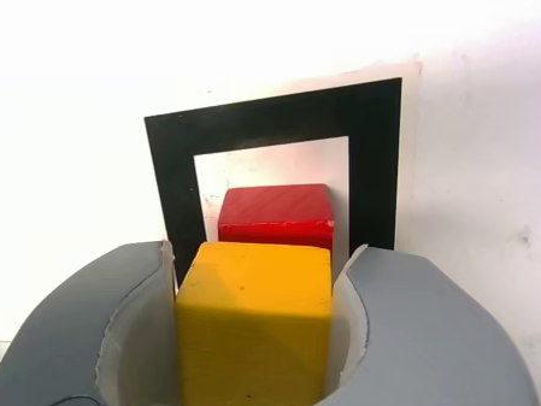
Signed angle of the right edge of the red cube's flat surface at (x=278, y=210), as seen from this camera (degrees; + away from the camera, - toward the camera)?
-4
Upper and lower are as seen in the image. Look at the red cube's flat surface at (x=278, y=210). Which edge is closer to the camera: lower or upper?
Lower.
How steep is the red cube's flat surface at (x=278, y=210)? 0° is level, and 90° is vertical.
87 deg.
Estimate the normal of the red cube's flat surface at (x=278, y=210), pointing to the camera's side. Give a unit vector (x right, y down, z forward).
(-0.04, -0.92, -0.38)
